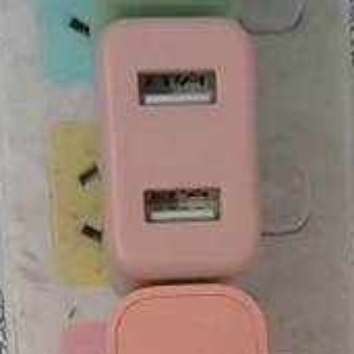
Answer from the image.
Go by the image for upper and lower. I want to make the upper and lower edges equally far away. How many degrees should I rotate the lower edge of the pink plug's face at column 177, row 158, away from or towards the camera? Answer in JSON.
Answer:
{"turn": "away", "degrees": 13}
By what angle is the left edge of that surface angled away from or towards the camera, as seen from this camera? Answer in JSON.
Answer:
{"direction": "towards", "degrees": 3}
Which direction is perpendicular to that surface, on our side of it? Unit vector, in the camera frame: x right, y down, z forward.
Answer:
[0.05, -0.21, -0.98]
